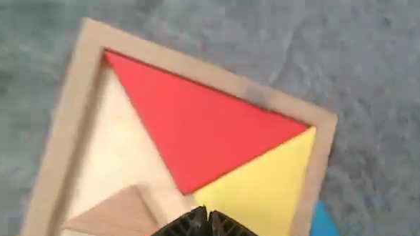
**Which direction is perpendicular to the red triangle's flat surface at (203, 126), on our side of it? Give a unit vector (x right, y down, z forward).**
x=0.13, y=-0.19, z=-0.97

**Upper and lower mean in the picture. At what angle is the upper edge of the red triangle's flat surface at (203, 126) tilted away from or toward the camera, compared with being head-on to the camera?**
Away by 10 deg.

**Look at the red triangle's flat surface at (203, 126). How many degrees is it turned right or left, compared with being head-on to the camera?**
Right by 6 deg.

